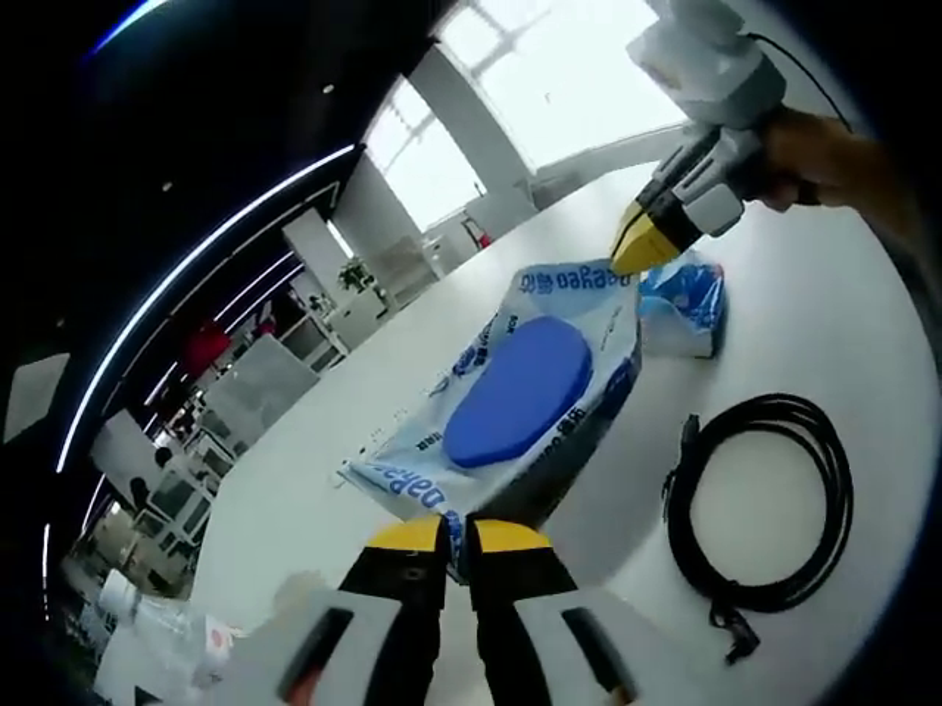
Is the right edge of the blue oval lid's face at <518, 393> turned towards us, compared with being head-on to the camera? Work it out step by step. Normal (right, down, forward): [-0.55, -0.73, -0.42]
Result: Yep
